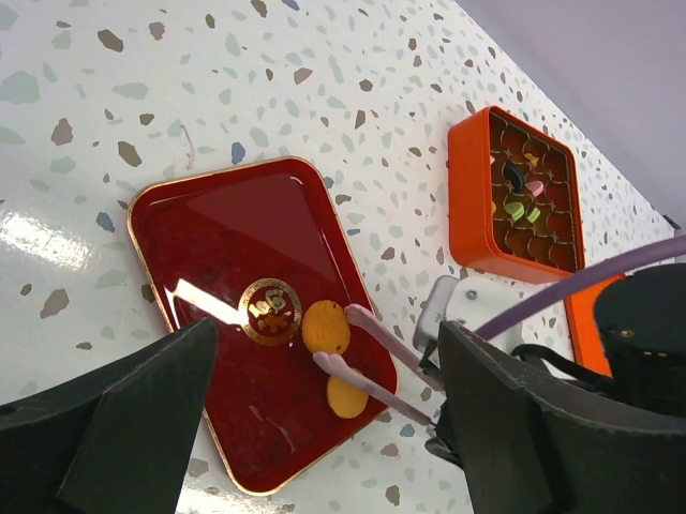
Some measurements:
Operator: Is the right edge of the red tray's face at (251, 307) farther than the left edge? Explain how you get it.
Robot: Normal (right, down, forward): x=0.52, y=-0.20, z=-0.83
Result: Yep.
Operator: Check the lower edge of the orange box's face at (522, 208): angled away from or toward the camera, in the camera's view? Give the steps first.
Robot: Normal (right, down, forward): x=0.54, y=-0.15, z=-0.83
Result: Toward.
